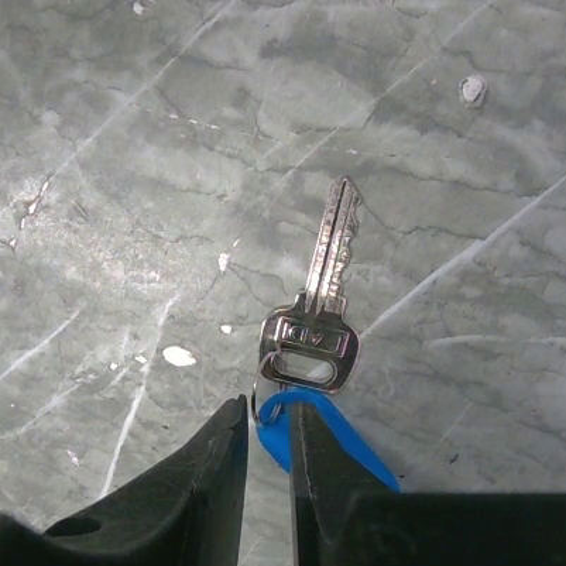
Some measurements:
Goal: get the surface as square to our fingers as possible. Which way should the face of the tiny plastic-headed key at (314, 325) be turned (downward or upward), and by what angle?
Turn it down by 33 degrees.

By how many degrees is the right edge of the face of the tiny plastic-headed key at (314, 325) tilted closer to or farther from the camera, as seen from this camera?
Closer by 3 degrees.

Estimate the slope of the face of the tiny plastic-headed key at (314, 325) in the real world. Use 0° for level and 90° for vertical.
4 degrees.

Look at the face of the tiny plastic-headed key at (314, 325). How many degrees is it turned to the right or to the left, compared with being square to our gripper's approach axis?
Left by 6 degrees.

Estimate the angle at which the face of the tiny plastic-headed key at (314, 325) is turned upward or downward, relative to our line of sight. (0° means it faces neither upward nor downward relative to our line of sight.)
Down by 16 degrees.

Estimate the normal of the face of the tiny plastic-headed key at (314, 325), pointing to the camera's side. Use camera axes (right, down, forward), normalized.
x=-0.10, y=0.20, z=-0.97

